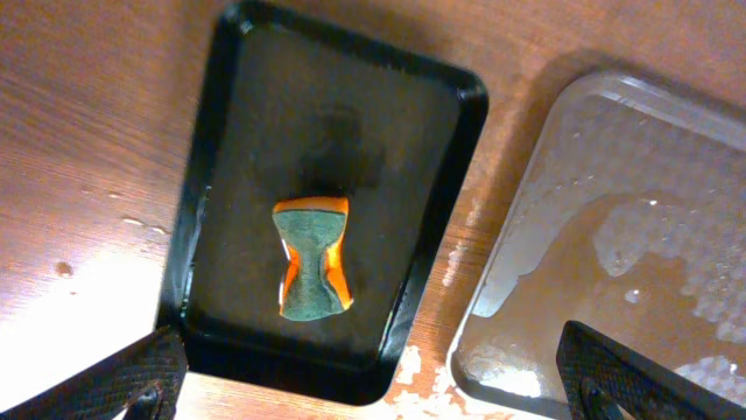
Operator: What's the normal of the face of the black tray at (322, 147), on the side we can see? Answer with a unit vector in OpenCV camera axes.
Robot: (0.08, 0.23, -0.97)
